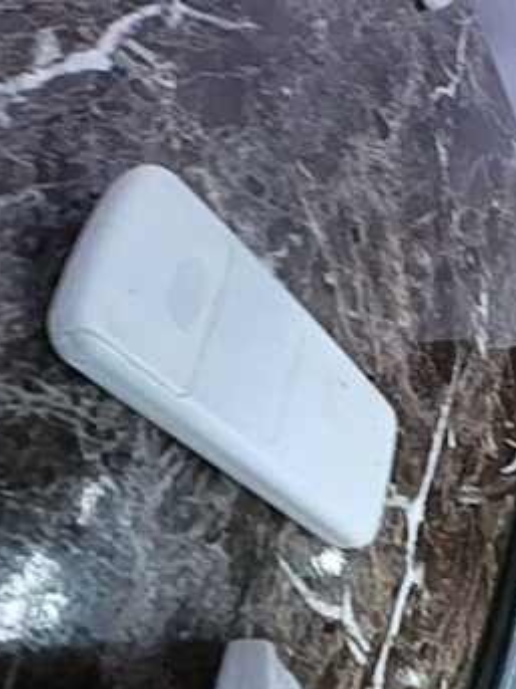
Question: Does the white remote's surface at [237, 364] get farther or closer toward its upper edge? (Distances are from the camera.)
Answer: farther

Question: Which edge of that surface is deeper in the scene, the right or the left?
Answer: the right edge

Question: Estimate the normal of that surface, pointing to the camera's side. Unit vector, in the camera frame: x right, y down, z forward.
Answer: [0.78, -0.13, -0.61]

